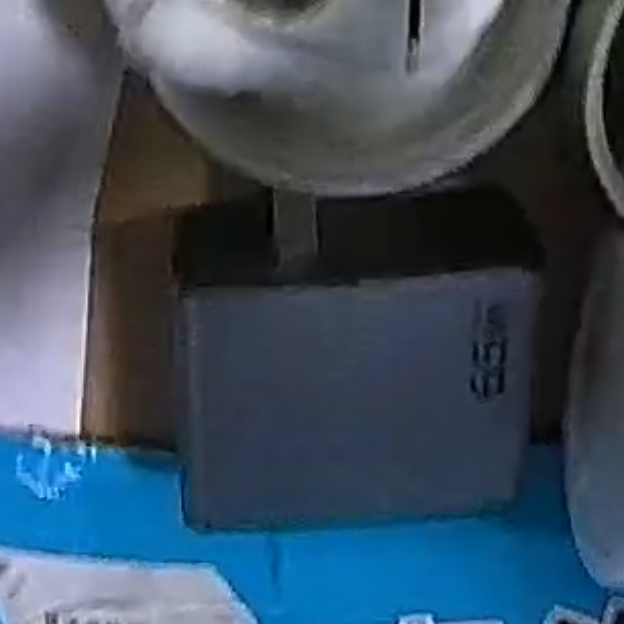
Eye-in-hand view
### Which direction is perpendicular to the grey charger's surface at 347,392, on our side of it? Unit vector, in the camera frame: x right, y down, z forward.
(0.07, 0.50, -0.86)

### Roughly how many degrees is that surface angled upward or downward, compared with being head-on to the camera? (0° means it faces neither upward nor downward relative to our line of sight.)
34° downward.

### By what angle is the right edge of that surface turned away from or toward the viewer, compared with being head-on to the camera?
7° away from the viewer.

